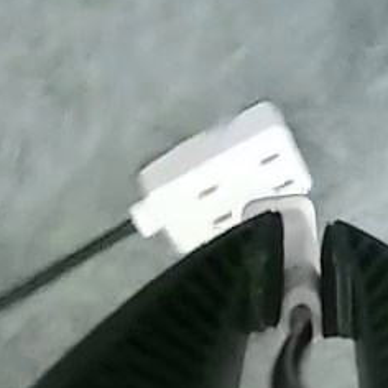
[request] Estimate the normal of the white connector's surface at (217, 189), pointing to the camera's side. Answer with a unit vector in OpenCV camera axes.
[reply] x=0.14, y=0.51, z=-0.85
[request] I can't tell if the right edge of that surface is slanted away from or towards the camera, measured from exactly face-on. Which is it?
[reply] Away from the camera
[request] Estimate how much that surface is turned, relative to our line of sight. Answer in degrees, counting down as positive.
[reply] 31
